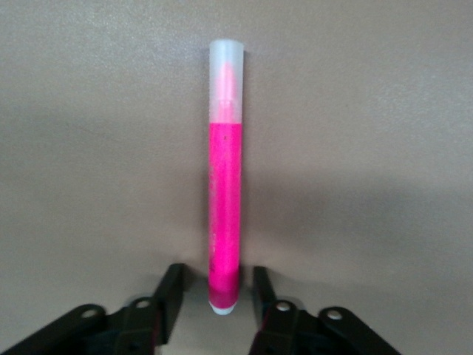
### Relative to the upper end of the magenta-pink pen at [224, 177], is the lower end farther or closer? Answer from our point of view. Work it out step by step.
Ends: lower [224, 314]; upper [225, 39]
Axis, upper to lower (right, down, forward): x=-0.01, y=0.98, z=0.17
Result: Farther.

